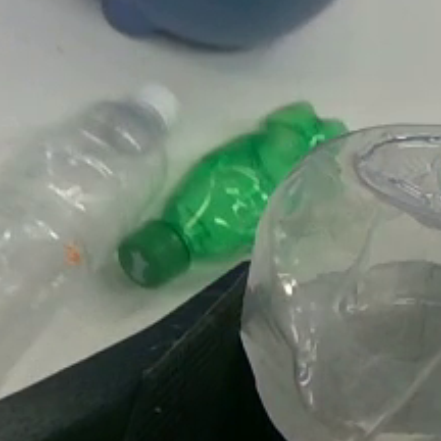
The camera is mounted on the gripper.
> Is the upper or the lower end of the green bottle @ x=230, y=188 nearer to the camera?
The lower end.
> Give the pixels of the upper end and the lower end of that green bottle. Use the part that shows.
x=319, y=99 and x=136, y=283
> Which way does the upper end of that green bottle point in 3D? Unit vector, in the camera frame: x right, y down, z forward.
[0.55, -0.60, 0.57]
